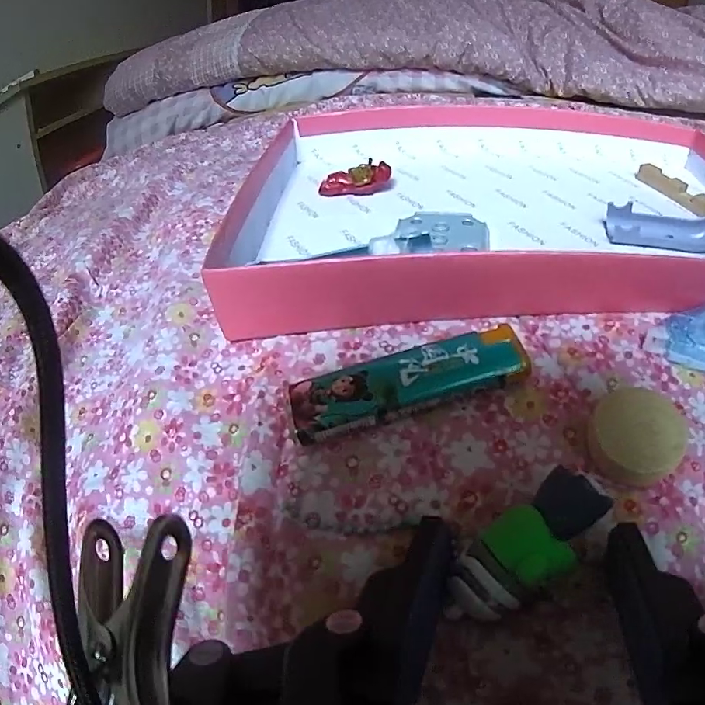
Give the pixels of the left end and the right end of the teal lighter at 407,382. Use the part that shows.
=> 290,418 and 525,350
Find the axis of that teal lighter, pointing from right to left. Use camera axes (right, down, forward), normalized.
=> x=-0.96, y=0.26, z=0.00
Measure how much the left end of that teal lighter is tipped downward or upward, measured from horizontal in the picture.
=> 16 degrees down.
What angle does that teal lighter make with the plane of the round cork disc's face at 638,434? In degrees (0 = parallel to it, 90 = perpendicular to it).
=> 0 degrees.
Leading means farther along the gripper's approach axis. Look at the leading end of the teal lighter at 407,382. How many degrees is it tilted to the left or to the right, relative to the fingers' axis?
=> 68 degrees right.
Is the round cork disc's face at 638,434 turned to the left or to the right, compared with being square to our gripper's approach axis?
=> Right.
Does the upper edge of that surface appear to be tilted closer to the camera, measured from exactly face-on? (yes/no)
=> No.
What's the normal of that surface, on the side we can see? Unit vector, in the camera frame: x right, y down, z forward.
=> x=-0.17, y=-0.59, z=-0.79
